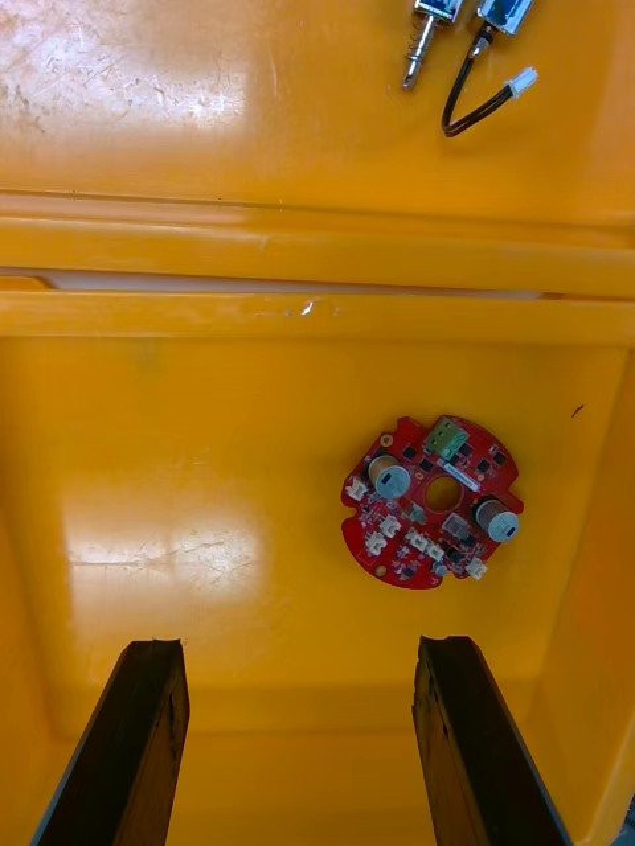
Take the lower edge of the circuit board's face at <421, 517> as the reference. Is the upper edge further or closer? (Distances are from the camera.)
closer
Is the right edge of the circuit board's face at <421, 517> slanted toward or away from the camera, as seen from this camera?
away
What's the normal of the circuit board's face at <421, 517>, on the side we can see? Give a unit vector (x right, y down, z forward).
x=0.21, y=0.27, z=-0.94
